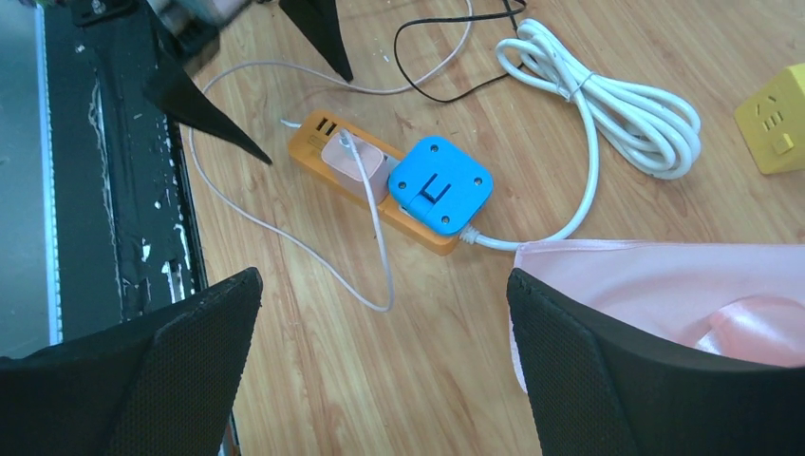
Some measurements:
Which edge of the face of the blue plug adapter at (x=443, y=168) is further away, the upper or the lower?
The upper edge.
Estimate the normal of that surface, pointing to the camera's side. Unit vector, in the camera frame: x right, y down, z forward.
x=-0.11, y=-0.22, z=-0.97
